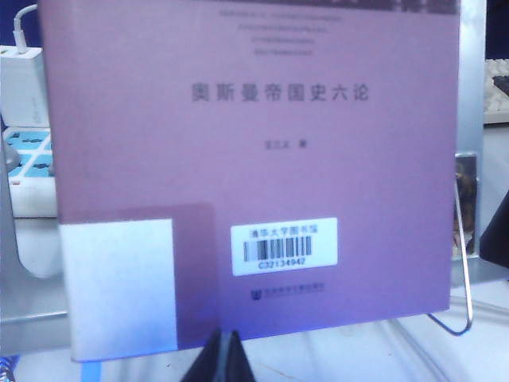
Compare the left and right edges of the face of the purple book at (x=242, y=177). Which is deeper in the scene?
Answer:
Right
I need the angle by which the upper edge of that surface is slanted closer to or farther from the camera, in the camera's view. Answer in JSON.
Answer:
{"direction": "closer", "degrees": 5}
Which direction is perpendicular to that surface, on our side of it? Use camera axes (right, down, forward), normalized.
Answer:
(0.23, 0.12, -0.97)
